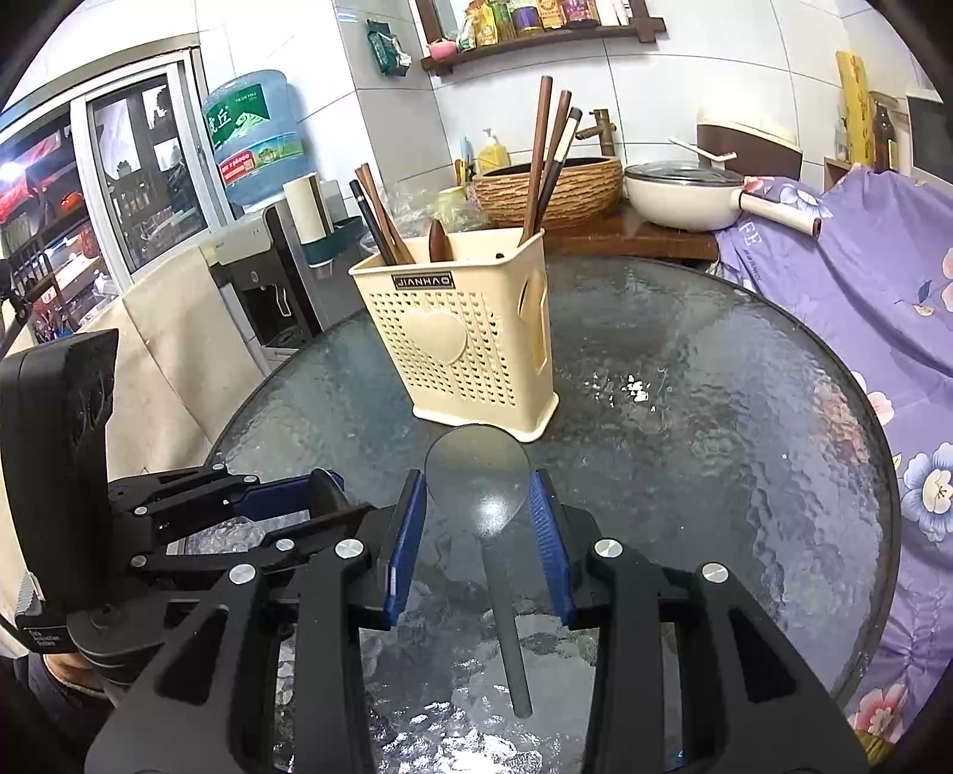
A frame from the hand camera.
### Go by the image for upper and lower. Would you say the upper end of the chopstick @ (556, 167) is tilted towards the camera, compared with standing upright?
Nope

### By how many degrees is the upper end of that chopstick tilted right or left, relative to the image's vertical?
Right by 20°

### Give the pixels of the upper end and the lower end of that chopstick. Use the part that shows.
(577, 108) and (534, 227)

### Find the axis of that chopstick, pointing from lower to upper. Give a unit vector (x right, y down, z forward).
[0.30, -0.84, -0.46]

